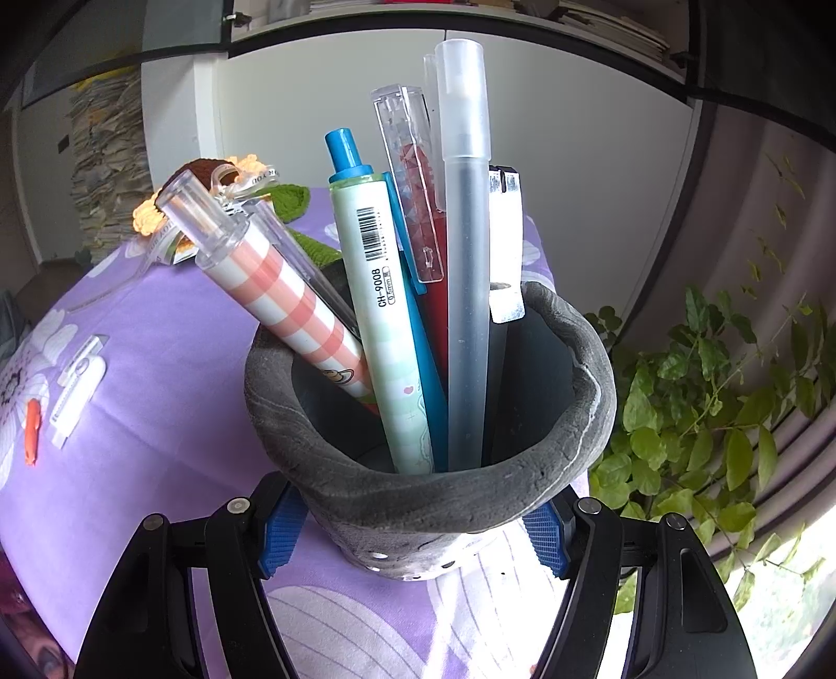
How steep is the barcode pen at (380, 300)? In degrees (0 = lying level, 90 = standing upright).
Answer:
62 deg.
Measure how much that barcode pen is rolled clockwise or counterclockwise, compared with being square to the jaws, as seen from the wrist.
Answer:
CCW by 10 deg.
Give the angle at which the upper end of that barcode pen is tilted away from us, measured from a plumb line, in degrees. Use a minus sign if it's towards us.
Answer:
25
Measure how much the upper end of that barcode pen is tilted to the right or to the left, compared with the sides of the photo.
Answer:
Left by 11 deg.
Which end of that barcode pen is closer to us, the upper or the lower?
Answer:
Upper.
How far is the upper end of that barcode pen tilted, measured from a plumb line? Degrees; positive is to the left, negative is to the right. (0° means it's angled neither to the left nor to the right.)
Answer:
13
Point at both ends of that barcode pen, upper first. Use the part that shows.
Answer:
(347, 127) and (418, 475)
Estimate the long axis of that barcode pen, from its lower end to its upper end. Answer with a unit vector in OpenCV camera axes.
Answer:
(-0.17, -0.94, -0.30)
